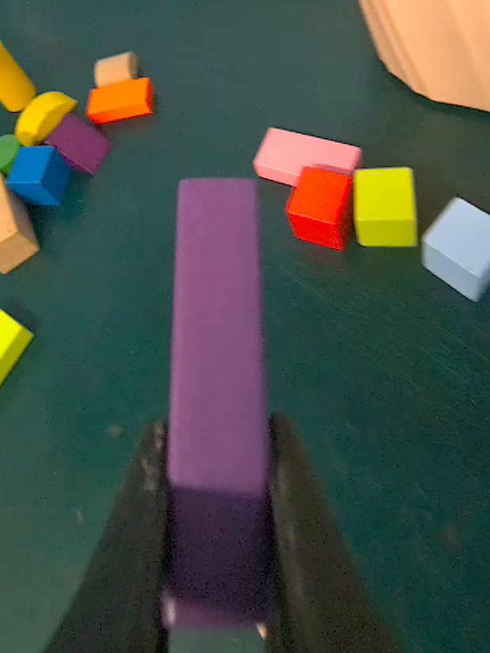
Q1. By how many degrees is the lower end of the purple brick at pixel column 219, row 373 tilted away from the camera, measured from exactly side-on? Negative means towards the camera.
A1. -6

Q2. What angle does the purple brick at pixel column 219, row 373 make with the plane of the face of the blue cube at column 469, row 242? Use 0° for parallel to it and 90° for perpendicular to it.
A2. 9 deg.

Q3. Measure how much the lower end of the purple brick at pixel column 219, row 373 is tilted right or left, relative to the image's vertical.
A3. 0 deg.

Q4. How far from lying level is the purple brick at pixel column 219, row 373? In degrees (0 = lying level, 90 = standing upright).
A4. 11 deg.

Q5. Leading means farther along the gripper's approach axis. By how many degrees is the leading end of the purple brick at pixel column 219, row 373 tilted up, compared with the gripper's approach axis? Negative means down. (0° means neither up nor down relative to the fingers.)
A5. 37

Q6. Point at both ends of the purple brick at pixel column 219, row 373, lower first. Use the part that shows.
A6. column 221, row 628 and column 218, row 178

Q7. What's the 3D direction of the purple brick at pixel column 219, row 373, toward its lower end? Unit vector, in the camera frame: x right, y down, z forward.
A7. [0.02, 0.99, -0.17]

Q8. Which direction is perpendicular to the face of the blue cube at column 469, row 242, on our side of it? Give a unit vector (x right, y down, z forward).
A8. [-0.25, -0.30, -0.92]

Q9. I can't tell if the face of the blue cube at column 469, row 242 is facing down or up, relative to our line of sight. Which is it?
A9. Up.

